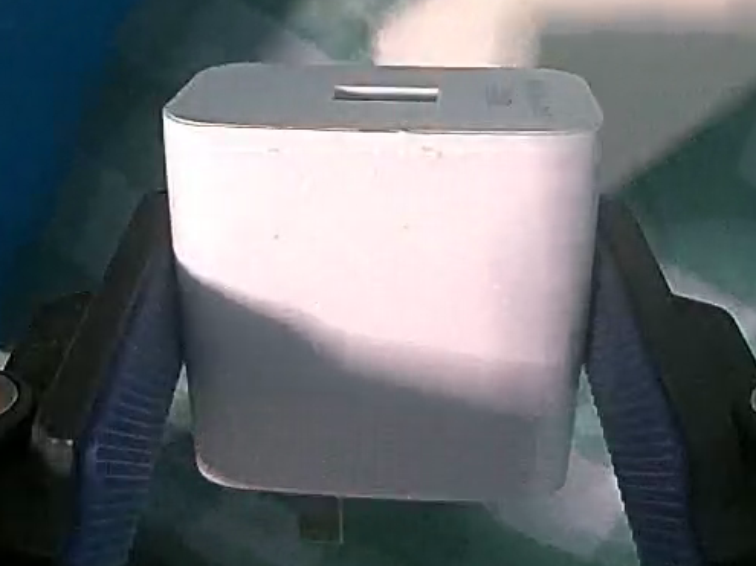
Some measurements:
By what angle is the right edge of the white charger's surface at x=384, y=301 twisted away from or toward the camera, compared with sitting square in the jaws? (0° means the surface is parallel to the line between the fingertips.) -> 4° toward
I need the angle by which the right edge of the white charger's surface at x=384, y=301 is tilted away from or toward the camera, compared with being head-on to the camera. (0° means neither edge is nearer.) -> 4° toward
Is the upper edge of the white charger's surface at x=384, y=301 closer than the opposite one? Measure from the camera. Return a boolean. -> True
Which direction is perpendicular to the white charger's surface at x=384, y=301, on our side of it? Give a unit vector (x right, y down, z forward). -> x=-0.06, y=0.46, z=-0.88
